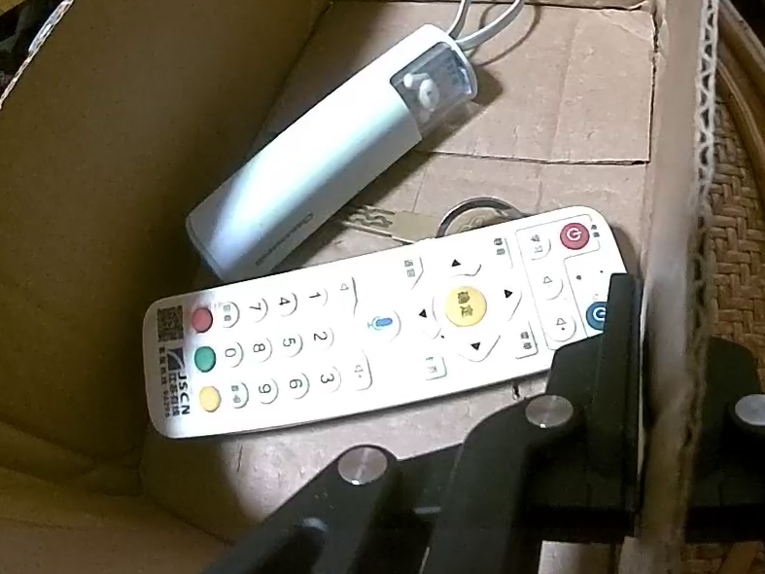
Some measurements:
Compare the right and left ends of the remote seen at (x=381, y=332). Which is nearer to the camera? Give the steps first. Ends: right (x=625, y=266); left (x=139, y=380)
Axis, left to right (right, down, forward): [0.95, -0.24, -0.20]
Result: right
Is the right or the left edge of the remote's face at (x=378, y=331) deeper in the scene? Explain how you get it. Normal (right, down, forward): [-0.26, -0.28, -0.93]
Result: left
